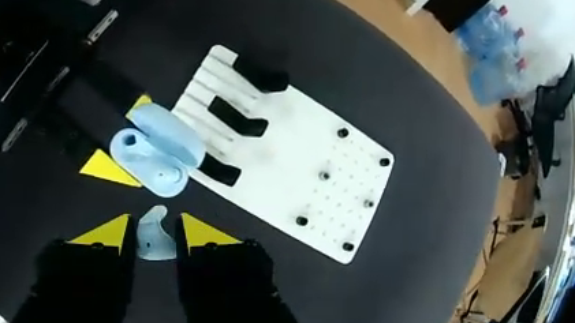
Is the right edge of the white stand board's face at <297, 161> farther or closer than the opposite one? Farther.
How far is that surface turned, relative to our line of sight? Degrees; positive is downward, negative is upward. -6
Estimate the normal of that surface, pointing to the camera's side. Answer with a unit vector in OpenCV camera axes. (0.34, -0.09, -0.94)
